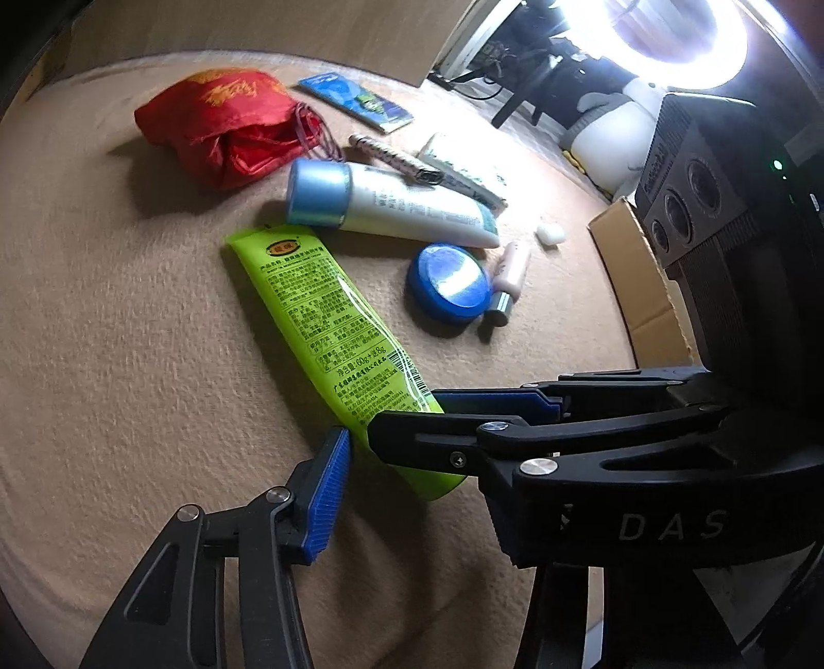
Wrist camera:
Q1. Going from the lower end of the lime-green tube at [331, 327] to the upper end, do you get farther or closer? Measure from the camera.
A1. Farther.

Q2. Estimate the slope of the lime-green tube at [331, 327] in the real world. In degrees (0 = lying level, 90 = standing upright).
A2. 6°.

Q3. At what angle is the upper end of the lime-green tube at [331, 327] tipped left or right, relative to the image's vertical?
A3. 36° left.

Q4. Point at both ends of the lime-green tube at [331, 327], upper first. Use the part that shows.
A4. [256, 216] and [413, 436]

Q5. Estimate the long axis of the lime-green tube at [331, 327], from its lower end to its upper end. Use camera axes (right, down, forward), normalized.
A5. (-0.61, -0.77, 0.17)

